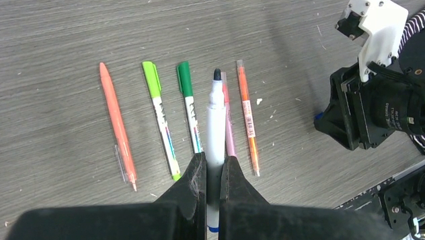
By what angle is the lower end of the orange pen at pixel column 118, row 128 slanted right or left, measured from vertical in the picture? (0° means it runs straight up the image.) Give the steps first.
Ends: lower column 135, row 191; upper column 102, row 62
Result: 14 deg right
